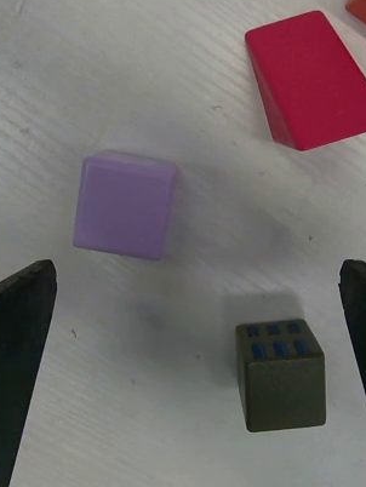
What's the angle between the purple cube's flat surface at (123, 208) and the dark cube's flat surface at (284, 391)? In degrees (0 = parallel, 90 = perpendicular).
3 degrees
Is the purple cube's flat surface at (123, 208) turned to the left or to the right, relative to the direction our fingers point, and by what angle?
3 degrees right
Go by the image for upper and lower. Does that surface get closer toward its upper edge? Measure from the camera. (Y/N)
Y
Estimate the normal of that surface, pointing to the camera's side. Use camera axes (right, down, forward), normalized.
[-0.01, 0.23, -0.97]
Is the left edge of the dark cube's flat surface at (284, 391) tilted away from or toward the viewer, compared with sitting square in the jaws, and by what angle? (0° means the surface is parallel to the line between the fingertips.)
1 degree toward
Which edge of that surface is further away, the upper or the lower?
lower
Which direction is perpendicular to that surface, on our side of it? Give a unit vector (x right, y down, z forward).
[-0.02, 0.28, -0.96]
